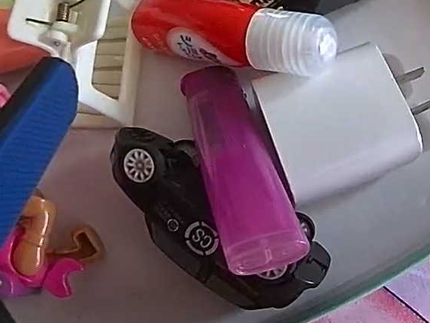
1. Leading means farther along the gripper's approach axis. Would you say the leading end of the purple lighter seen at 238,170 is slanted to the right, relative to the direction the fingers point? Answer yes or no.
no
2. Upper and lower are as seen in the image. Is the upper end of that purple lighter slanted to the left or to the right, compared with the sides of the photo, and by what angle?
left by 18 degrees
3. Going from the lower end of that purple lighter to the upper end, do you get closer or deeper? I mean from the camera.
deeper
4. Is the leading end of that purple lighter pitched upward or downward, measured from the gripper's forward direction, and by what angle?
up by 3 degrees
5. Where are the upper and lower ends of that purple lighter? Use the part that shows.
206,67 and 274,271
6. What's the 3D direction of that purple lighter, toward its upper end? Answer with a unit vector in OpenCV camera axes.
x=-0.18, y=-0.71, z=0.68
